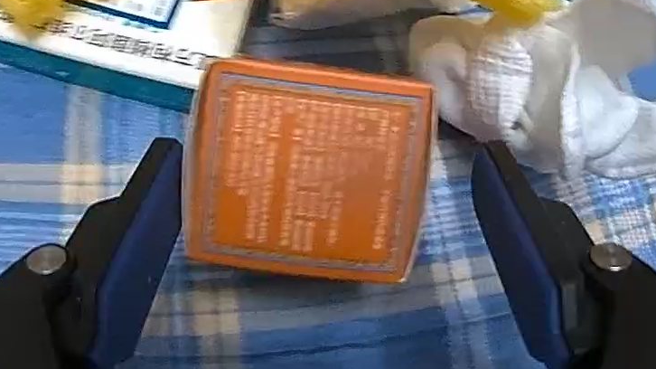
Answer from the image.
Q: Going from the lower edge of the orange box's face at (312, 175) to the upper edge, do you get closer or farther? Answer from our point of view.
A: Closer
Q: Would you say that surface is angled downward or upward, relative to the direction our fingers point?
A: Up
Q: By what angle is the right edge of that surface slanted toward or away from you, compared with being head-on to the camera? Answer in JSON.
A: {"direction": "away", "degrees": 3}
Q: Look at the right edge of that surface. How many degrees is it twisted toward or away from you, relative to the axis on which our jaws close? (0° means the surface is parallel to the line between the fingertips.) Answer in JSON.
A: {"direction": "away", "degrees": 4}
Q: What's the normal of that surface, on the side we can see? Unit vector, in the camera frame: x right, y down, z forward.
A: (0.07, 0.23, -0.97)
